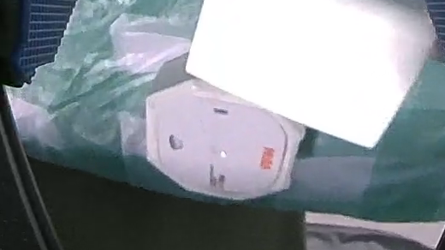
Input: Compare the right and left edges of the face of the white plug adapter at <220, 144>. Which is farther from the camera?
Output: the left edge
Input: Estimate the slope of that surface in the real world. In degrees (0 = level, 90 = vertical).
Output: 1 degree
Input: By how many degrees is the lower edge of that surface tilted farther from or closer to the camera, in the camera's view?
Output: 51 degrees farther from the camera
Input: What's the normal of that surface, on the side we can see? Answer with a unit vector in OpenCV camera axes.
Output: x=-0.22, y=0.73, z=-0.64
